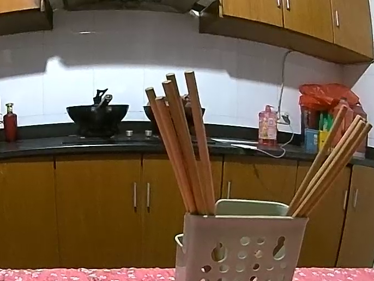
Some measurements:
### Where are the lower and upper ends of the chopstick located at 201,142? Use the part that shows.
211,214 and 189,71

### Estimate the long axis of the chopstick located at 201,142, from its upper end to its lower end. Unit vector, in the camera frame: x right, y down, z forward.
[0.15, 0.90, 0.42]

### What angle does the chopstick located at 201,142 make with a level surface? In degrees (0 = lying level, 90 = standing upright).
64 degrees

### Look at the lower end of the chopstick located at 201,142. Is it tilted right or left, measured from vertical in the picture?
right

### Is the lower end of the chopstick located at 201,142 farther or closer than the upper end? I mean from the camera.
farther

